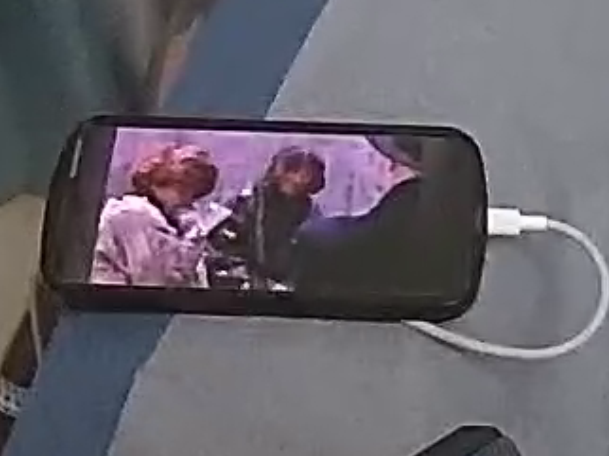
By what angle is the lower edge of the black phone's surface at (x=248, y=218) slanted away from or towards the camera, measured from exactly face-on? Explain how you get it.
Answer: Normal (right, down, forward): [-0.08, -0.55, -0.83]
Result: towards the camera by 34 degrees
